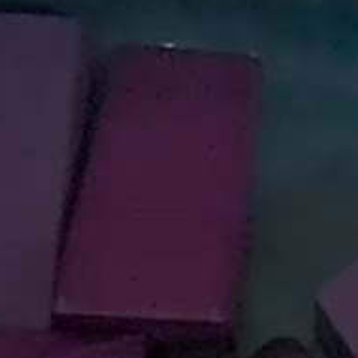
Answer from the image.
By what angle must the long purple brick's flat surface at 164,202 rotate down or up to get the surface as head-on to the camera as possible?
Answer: turn it 33 degrees down
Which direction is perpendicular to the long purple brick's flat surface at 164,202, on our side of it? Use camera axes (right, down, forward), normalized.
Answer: (-0.05, -0.56, -0.83)
